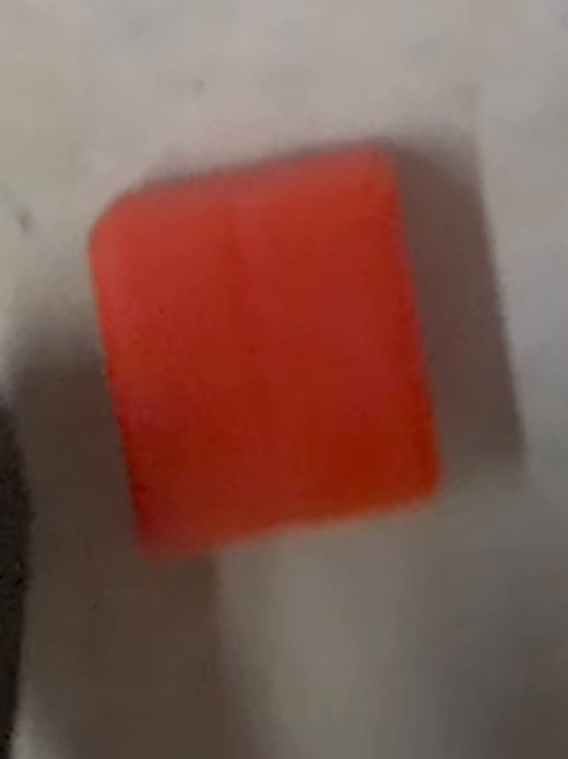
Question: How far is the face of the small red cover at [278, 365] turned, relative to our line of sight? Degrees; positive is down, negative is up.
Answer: 22

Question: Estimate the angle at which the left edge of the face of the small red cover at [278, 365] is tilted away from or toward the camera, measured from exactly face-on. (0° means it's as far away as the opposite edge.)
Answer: 3 deg away.

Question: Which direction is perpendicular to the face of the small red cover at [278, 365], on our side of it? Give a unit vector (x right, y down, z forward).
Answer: [-0.04, 0.38, -0.92]

